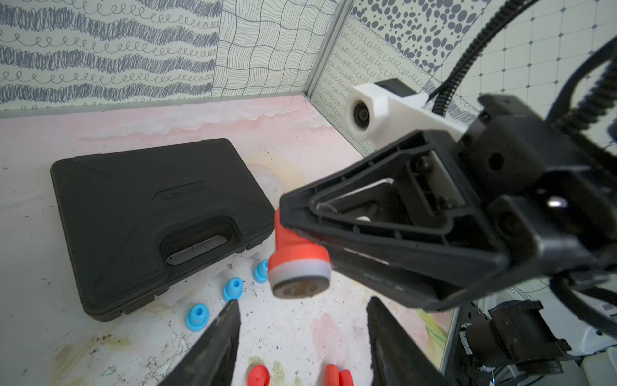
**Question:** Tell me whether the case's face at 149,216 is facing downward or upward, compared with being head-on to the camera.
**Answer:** Upward

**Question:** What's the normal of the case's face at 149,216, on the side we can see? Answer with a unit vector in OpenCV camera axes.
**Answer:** (0.42, -0.60, -0.68)

